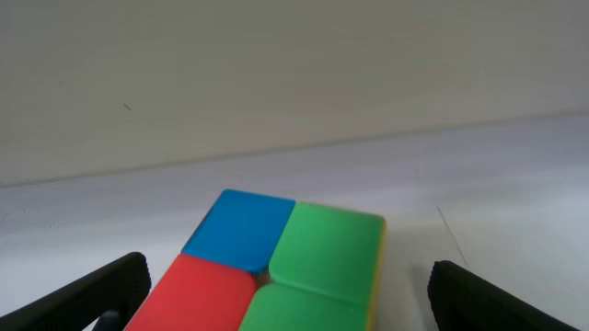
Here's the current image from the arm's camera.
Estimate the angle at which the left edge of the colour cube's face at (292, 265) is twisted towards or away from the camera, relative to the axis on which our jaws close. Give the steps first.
Normal (right, down, forward): [-0.03, -0.75, -0.67]
Line between the fingertips: [1.00, 0.02, 0.00]
Result: Away by 3°.
